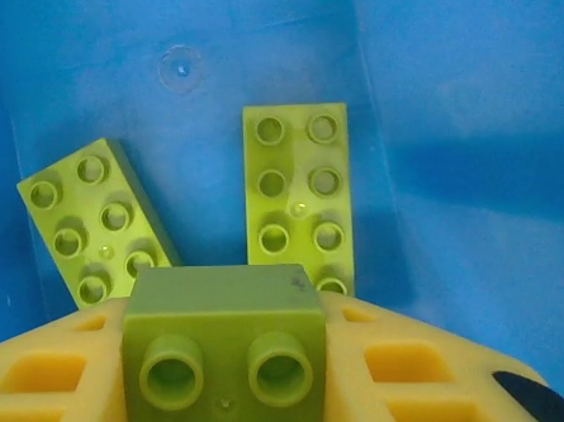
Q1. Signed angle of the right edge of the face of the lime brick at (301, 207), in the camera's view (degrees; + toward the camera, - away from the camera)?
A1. -6

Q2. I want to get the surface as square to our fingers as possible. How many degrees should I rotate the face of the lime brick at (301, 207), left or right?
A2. Turn it right by 4 degrees.

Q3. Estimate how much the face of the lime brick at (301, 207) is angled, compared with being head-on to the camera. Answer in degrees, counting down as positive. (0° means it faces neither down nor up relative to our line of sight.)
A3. 6

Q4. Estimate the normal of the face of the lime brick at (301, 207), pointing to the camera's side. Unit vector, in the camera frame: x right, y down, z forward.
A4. [0.06, 0.11, -0.99]

